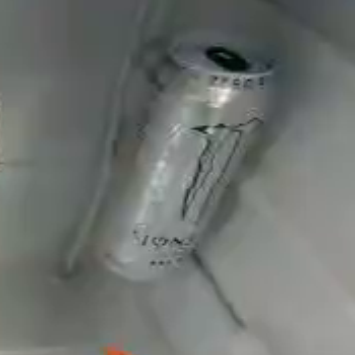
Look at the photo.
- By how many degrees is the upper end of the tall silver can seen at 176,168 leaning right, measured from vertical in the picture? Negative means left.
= 29
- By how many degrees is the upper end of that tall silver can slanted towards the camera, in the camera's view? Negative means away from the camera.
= 30
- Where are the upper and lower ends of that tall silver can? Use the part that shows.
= 243,45 and 118,273
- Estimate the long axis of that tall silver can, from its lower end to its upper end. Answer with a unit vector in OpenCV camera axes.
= (0.37, -0.79, -0.49)
